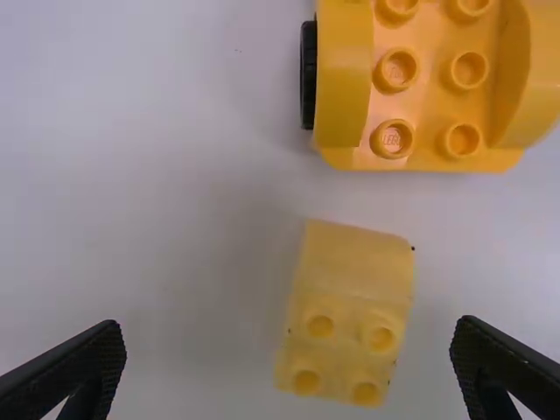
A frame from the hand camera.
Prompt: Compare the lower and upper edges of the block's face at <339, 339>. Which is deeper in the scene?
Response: the lower edge

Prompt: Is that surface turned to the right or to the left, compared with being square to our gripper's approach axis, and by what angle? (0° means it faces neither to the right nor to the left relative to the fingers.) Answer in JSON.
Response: {"direction": "left", "degrees": 1}

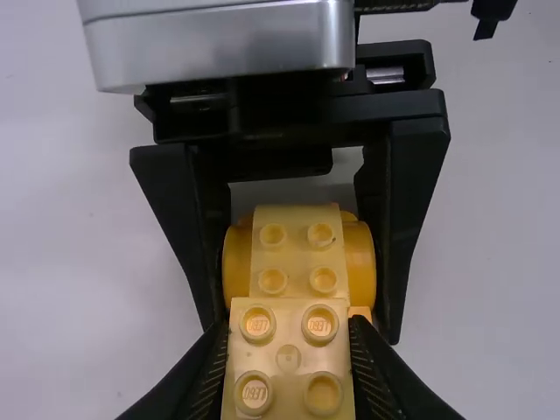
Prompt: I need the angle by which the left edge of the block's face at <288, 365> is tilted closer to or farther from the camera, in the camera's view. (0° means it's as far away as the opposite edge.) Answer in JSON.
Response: {"direction": "farther", "degrees": 1}

